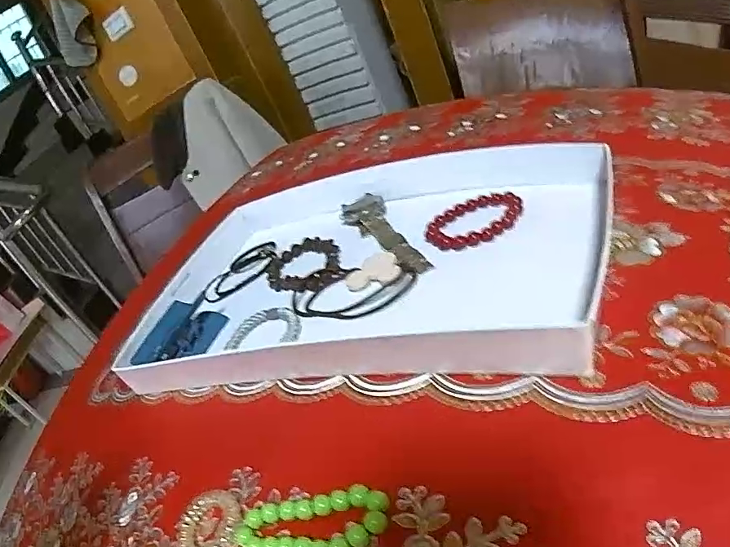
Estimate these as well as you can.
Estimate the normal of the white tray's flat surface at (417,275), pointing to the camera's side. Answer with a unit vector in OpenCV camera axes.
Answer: x=-0.37, y=-0.78, z=-0.50
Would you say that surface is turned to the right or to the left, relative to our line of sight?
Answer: Left.
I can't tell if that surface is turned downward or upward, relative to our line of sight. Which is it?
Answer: Up.
